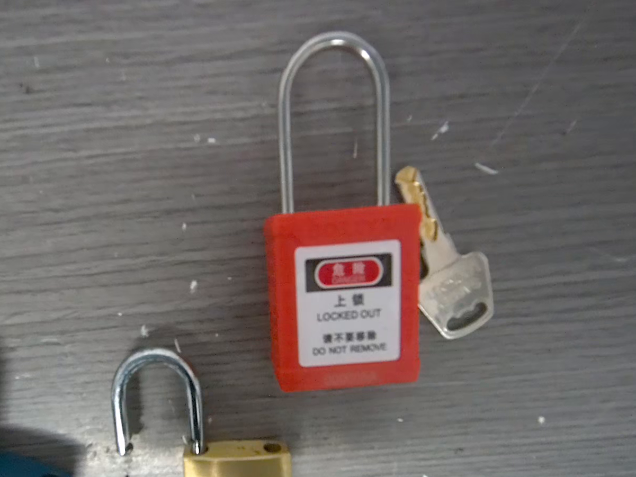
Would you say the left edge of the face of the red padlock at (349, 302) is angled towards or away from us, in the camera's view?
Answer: Towards us
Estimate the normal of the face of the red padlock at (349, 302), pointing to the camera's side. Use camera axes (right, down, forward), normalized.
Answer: x=0.24, y=0.00, z=-0.97
